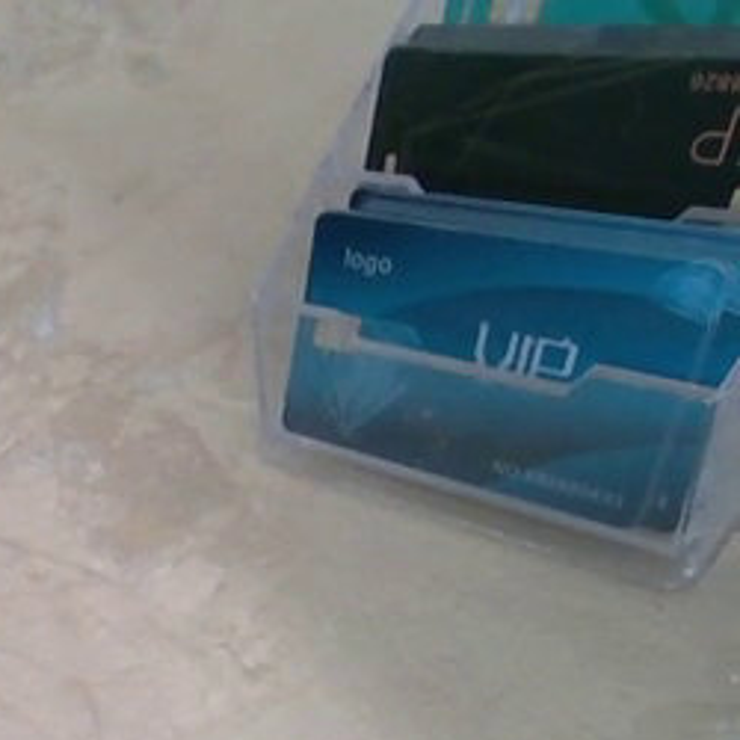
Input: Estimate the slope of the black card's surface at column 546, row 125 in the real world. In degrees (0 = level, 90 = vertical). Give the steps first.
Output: Normal (right, down, forward): x=-0.47, y=-0.02, z=-0.88
Up: x=-0.23, y=-0.58, z=-0.78
Result: 36 degrees
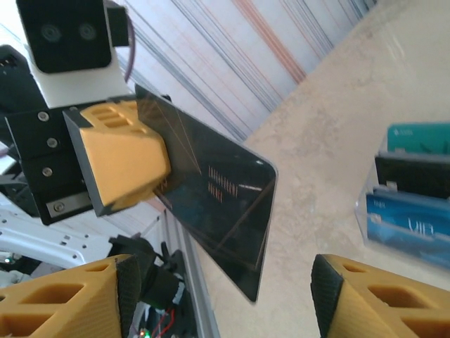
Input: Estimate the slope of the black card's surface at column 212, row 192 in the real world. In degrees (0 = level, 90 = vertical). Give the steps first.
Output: Normal (right, down, forward): x=-0.78, y=0.29, z=-0.56
Up: x=-0.68, y=-0.60, z=-0.43
Result: 53 degrees
